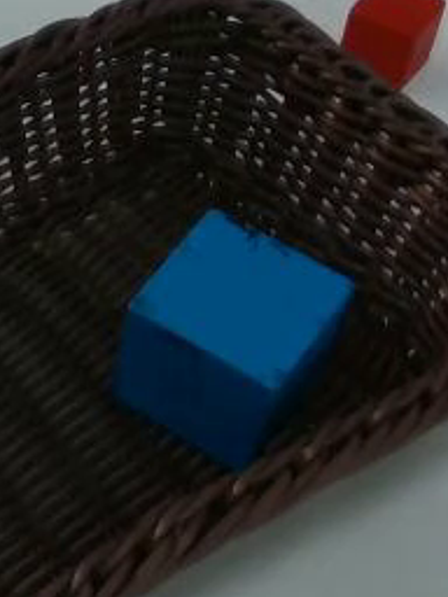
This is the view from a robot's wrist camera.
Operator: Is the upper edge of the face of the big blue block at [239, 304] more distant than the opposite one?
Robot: yes
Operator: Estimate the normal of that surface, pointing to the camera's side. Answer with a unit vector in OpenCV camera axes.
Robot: (0.15, -0.61, -0.78)
